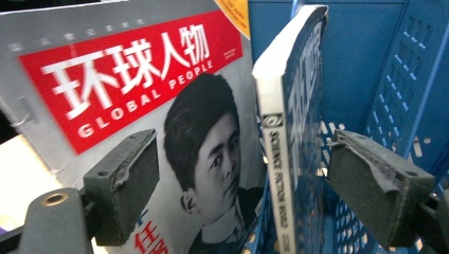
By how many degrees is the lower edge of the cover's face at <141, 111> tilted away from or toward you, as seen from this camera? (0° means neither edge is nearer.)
Away by 1°
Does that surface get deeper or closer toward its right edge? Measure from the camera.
Deeper
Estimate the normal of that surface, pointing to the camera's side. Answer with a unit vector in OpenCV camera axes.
x=0.84, y=0.06, z=-0.54
